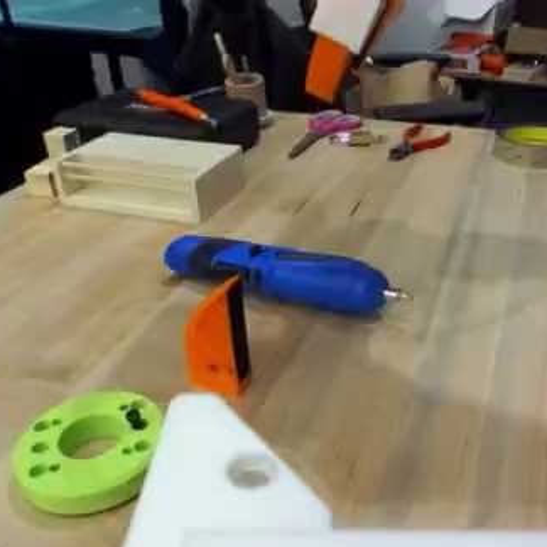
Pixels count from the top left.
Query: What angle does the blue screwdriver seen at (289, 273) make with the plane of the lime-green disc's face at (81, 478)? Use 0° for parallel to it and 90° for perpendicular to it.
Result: 1°.
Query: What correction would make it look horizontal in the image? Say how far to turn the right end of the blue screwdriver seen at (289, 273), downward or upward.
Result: Turn it 13° up.
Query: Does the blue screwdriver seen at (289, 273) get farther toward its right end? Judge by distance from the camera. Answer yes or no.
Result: No.
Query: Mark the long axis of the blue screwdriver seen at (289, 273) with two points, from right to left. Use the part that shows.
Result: (408, 300) and (166, 246)
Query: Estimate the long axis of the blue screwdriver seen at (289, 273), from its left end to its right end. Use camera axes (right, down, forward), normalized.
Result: x=0.86, y=0.19, z=-0.47
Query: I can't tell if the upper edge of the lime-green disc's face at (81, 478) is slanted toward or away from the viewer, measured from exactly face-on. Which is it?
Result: Away.
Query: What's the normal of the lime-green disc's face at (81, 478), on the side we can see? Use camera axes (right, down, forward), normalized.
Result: x=-0.06, y=-0.87, z=-0.50
